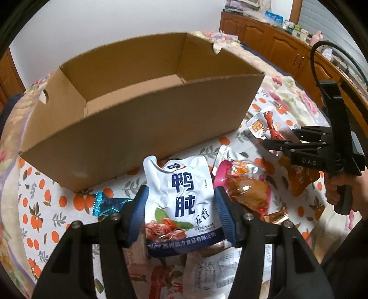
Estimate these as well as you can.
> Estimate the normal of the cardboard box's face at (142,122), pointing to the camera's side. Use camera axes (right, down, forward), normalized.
(0.45, 0.80, -0.40)
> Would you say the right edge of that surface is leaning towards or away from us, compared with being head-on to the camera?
away from us
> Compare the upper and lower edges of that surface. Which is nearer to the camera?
the upper edge
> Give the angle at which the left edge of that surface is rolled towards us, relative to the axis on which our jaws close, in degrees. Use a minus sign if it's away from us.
26
